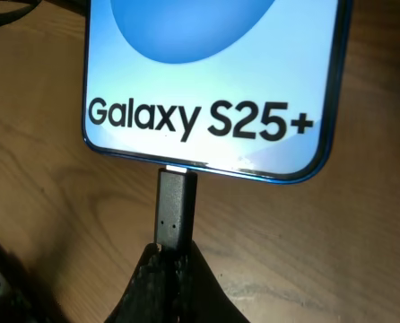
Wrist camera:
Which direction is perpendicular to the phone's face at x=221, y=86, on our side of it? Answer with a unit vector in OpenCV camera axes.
[-0.30, 0.09, -0.95]
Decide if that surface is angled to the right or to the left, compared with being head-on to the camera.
Left
